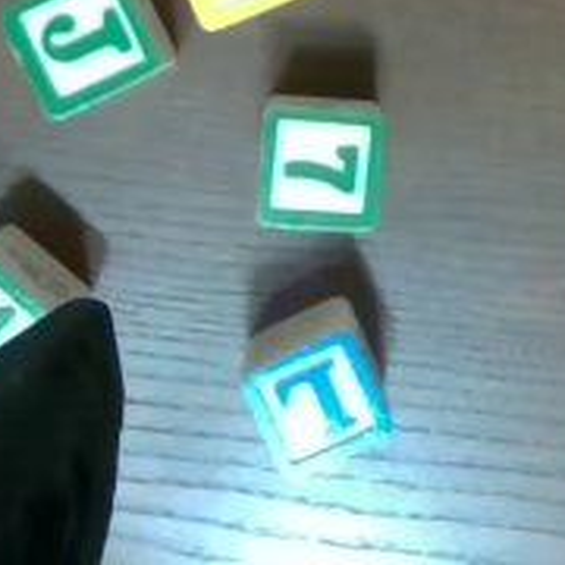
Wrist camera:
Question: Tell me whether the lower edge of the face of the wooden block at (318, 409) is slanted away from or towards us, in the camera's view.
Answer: Away.

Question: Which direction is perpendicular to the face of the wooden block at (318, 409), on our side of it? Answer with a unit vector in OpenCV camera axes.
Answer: x=-0.05, y=0.28, z=-0.96

